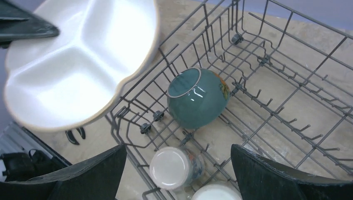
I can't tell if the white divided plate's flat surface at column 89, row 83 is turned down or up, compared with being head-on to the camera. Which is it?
Up.
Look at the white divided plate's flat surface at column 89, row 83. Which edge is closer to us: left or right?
The right edge.
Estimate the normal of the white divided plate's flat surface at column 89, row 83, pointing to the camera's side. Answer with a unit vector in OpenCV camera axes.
[-0.39, -0.35, -0.85]
